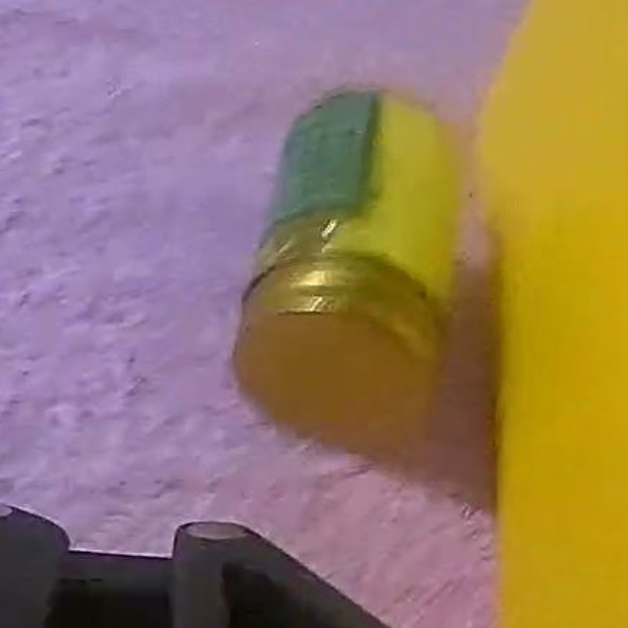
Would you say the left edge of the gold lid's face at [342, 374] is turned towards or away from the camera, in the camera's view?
Away
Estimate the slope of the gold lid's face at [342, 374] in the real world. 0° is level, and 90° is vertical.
82°
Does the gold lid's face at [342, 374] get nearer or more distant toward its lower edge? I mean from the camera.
More distant
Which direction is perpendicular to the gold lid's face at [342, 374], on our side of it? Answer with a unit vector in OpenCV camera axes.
x=-0.13, y=0.69, z=-0.71
